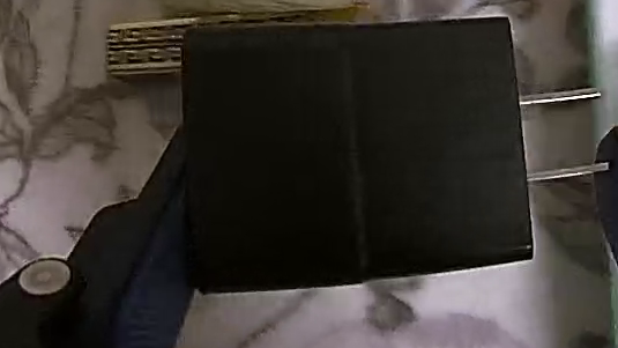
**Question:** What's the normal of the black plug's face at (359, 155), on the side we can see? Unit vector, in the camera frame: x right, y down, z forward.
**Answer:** (-0.08, -0.01, -1.00)

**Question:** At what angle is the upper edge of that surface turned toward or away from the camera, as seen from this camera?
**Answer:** 2° away

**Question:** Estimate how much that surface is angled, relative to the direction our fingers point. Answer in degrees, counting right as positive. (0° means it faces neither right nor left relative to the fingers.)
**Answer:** 3

